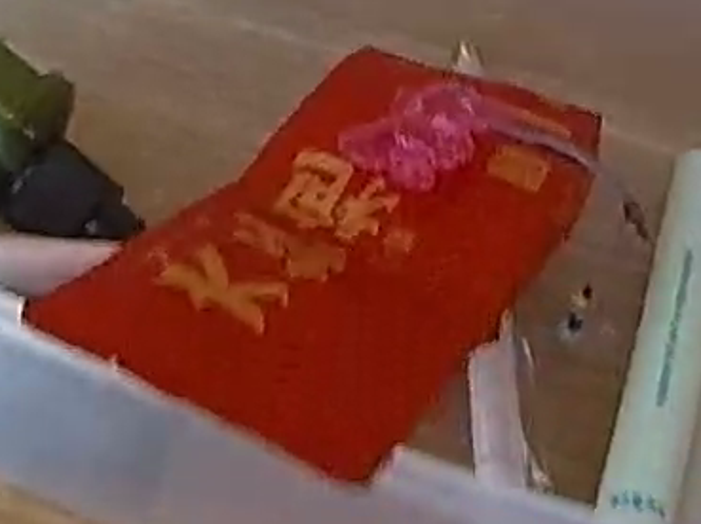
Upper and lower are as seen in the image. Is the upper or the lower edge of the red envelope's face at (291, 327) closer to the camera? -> the lower edge
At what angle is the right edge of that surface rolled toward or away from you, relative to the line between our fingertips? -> 12 degrees away from me
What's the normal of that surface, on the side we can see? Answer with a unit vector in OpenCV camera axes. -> (0.21, -0.83, -0.51)
